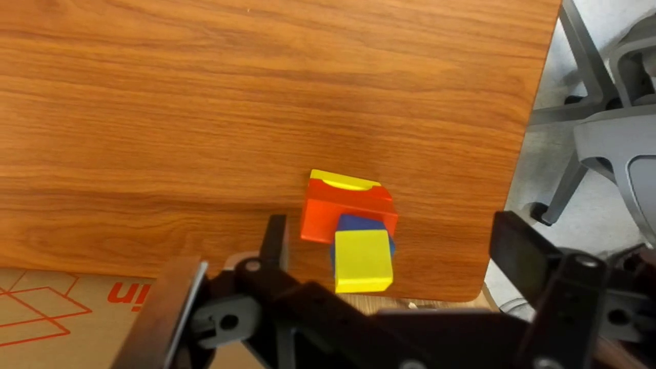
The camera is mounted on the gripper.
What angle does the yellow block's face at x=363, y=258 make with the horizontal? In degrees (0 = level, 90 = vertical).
56 degrees
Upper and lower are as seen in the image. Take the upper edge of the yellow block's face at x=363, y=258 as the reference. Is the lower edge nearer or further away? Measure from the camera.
Nearer
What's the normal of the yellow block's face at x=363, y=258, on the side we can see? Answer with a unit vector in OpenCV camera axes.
x=0.02, y=-0.62, z=-0.78
